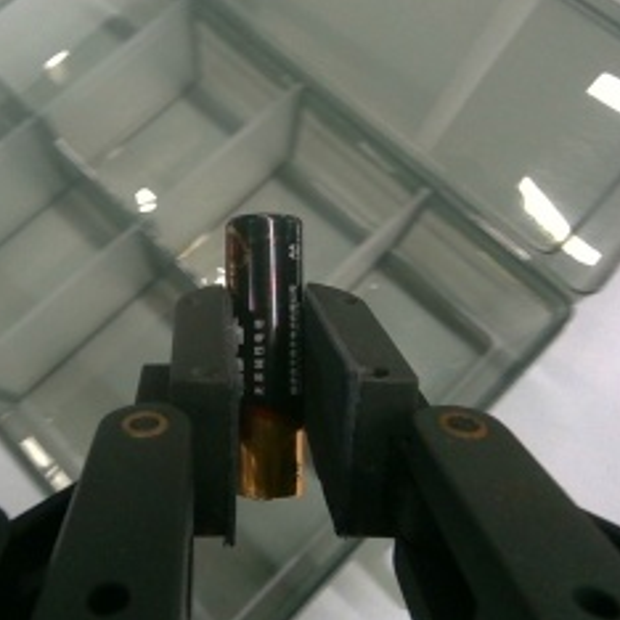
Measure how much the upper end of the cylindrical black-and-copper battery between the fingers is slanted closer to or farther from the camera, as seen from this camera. 7 degrees farther from the camera
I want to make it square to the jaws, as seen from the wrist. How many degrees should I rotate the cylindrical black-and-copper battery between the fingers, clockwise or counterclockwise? turn it 3 degrees clockwise
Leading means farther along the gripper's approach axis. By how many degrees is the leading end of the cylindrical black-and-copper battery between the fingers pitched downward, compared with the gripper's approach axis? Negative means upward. -61
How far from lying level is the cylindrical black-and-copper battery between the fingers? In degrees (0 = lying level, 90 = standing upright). 5 degrees
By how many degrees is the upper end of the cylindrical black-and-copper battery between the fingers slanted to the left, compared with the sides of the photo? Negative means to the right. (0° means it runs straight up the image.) 3
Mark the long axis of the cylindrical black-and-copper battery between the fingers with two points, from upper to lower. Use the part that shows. (x=260, y=215) and (x=276, y=499)
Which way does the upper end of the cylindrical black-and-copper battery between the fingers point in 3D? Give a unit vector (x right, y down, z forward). [-0.07, -0.98, 0.18]
